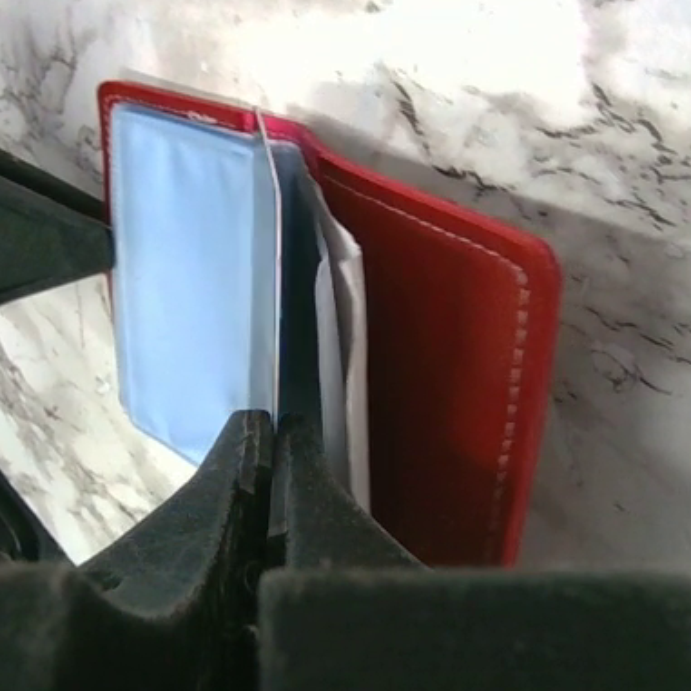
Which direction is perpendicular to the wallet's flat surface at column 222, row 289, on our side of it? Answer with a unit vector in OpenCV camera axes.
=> x=-0.66, y=0.27, z=-0.70
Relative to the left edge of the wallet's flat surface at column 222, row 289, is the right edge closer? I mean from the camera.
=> Yes
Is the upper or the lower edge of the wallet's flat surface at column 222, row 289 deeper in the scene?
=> Lower
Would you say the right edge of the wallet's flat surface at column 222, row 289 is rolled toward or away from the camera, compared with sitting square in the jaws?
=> Toward
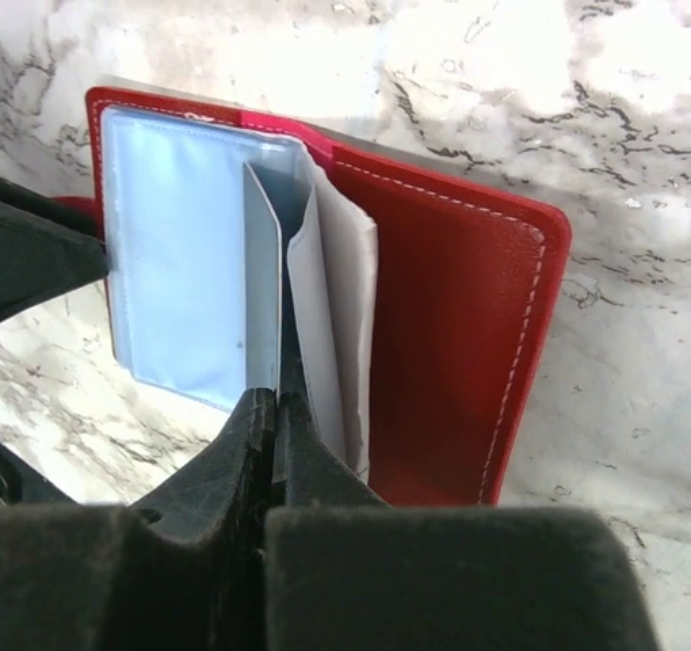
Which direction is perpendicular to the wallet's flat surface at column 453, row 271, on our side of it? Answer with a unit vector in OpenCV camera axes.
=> x=-0.43, y=0.37, z=-0.82
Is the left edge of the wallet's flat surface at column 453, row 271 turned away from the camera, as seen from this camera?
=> Yes
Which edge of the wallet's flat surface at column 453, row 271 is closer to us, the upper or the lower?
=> Upper
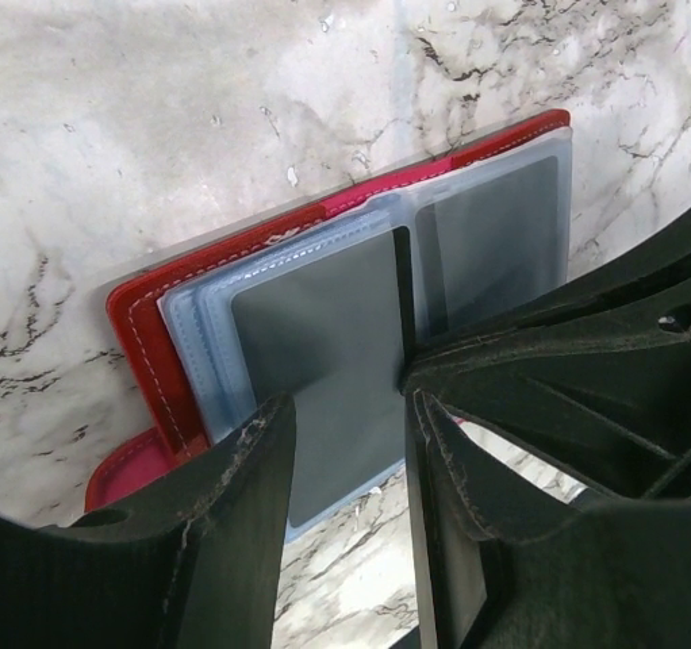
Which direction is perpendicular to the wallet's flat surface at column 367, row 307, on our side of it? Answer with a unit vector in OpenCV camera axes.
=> x=0.57, y=0.35, z=-0.75
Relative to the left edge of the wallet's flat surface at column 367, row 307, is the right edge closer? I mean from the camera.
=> No
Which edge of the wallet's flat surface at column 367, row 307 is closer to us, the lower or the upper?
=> Upper
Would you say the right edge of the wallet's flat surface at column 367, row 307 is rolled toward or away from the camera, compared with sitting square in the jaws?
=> Away
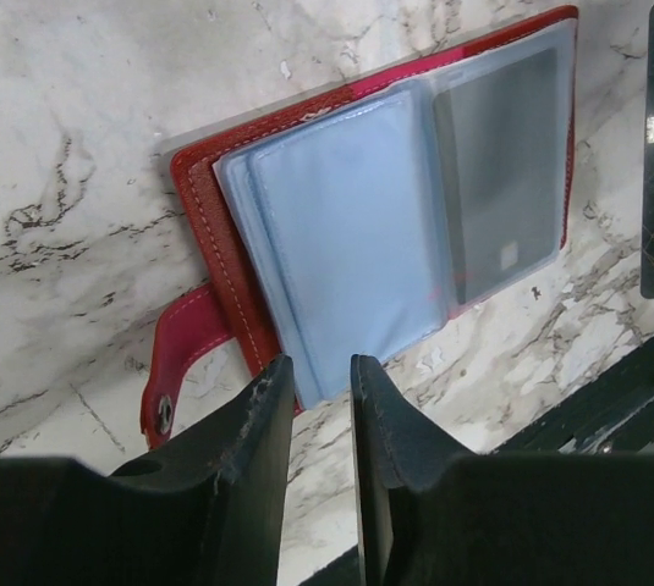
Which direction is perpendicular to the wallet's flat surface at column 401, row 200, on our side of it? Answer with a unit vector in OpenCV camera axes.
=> x=0.49, y=0.39, z=-0.78
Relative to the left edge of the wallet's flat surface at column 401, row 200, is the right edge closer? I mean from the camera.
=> No
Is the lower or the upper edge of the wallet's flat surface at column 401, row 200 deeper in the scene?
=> Lower
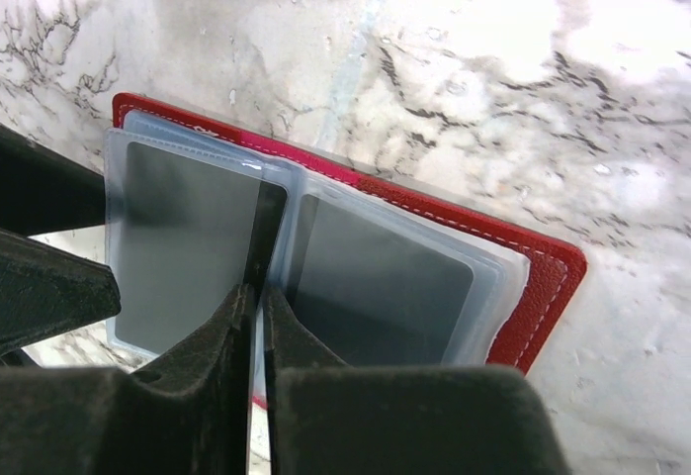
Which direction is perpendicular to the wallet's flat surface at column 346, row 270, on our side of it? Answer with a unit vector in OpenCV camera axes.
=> x=-0.33, y=0.22, z=-0.92
